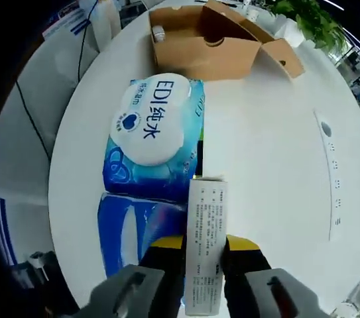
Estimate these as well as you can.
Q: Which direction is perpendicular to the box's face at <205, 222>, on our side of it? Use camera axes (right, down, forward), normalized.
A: (-0.08, -0.36, -0.93)
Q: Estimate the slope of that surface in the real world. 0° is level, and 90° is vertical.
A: 6°
